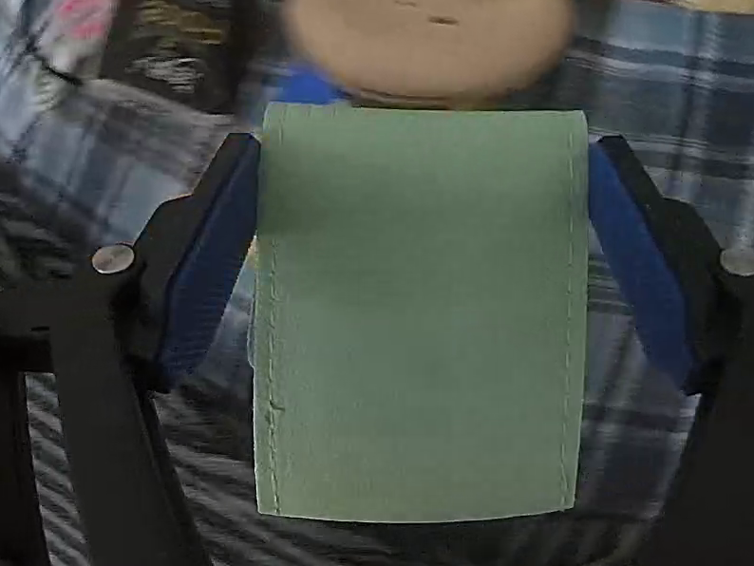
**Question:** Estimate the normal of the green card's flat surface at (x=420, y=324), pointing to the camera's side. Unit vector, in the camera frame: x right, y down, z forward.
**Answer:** x=-0.12, y=0.10, z=-0.99

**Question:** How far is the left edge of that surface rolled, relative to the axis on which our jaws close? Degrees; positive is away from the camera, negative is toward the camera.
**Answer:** 3

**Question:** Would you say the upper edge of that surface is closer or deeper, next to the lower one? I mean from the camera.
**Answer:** Closer

